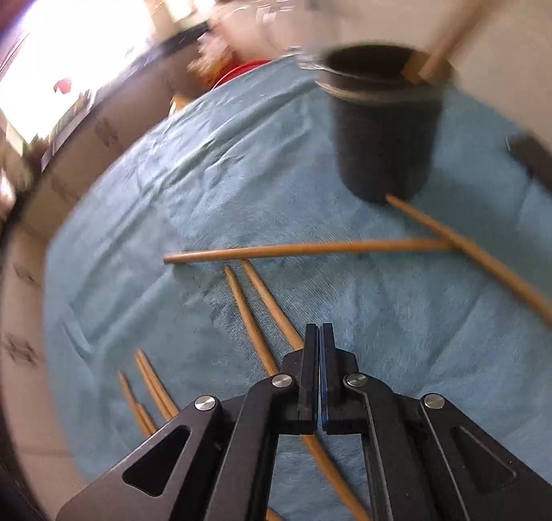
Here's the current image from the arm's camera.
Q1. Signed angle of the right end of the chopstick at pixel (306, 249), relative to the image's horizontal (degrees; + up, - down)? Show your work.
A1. Ends: right (449, 244); left (163, 259)
Result: 3

